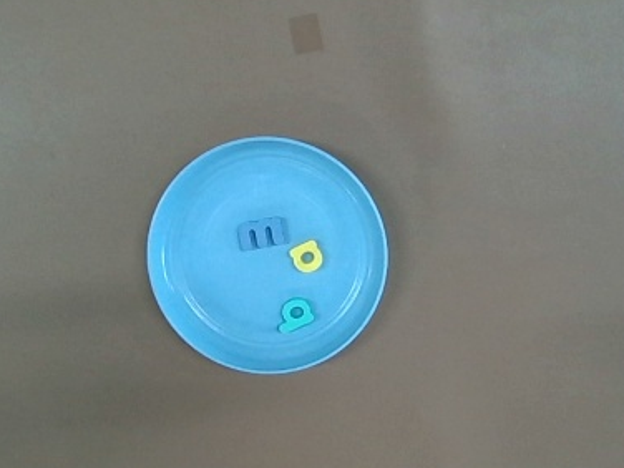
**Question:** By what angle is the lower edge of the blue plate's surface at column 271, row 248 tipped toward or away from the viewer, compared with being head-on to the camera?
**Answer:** Away by 7°.

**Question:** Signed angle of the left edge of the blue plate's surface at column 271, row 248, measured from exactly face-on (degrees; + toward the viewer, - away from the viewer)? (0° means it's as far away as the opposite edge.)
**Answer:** -5

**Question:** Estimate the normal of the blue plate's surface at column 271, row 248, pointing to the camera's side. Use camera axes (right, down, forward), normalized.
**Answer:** (-0.02, 0.11, -0.99)

